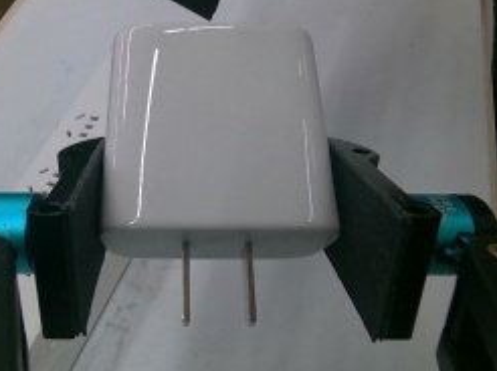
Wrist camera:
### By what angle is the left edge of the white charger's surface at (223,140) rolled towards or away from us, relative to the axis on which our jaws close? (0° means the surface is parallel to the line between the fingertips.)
Away from us by 2°

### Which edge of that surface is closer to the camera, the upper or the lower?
The lower edge

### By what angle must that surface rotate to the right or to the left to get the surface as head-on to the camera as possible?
Turn it to the left by 4°

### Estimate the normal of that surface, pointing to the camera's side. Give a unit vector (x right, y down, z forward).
[0.12, -0.38, -0.92]

